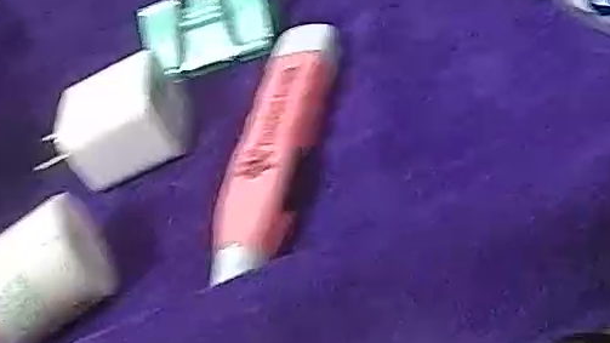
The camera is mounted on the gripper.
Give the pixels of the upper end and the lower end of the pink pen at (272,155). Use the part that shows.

(321,23) and (230,291)

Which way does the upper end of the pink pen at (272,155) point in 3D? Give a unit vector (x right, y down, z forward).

[0.22, -0.76, 0.62]

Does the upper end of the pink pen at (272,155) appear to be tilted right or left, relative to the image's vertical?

right

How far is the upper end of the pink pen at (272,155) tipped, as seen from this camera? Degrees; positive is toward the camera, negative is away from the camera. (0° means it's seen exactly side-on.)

-40

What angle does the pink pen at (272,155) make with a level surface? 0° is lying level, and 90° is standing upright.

1°

